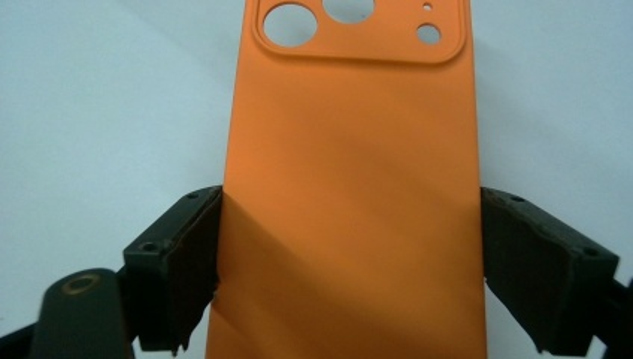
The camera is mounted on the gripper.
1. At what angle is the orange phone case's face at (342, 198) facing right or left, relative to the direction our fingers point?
left by 1°
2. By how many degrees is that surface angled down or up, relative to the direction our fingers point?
up by 28°
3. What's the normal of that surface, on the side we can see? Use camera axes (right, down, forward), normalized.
[-0.01, -0.17, -0.98]
